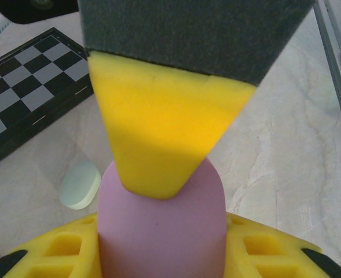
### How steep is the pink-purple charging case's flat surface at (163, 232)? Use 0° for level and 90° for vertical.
16 degrees

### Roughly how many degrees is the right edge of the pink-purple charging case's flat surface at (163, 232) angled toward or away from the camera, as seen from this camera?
0 degrees

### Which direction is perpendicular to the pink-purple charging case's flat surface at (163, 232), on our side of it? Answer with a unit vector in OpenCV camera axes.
(0.03, -0.32, -0.95)

